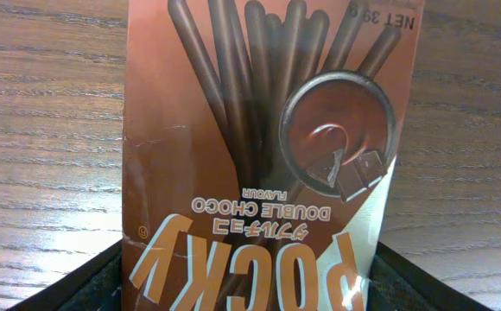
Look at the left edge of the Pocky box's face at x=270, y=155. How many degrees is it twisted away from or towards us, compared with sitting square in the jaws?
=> 4 degrees towards
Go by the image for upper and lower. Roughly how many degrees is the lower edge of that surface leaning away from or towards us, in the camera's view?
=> 4 degrees away
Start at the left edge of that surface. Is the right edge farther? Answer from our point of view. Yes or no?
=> Yes
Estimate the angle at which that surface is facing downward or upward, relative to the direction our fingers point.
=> 21 degrees up
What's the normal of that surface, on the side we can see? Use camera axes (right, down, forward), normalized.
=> x=0.10, y=0.07, z=-0.99
